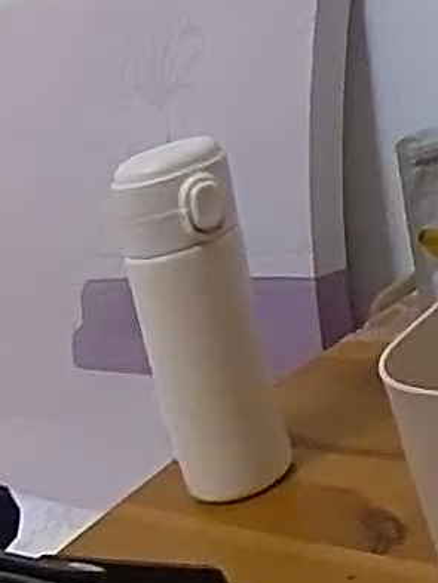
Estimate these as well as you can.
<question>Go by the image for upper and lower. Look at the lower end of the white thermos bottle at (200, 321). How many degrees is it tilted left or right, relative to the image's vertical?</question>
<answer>Right by 13 degrees.</answer>
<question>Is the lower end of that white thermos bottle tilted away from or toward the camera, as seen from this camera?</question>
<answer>Away from the camera.</answer>
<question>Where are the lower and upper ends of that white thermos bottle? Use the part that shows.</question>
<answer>(248, 496) and (165, 143)</answer>
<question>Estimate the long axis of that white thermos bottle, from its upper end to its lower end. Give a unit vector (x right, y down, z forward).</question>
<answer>x=0.24, y=0.92, z=0.31</answer>
